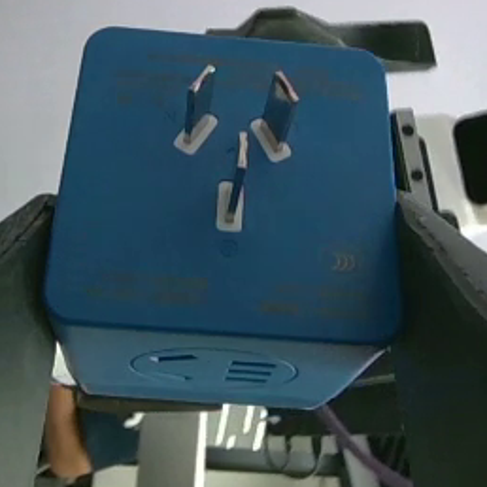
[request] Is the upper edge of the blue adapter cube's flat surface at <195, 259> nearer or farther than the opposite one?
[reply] farther
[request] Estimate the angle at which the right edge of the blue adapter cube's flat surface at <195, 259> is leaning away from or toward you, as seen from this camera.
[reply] 5° away
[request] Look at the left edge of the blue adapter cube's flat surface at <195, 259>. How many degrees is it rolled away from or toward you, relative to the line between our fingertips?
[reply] 7° toward
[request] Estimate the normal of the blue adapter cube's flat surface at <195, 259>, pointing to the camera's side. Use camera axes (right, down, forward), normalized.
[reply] [0.14, -0.35, -0.93]
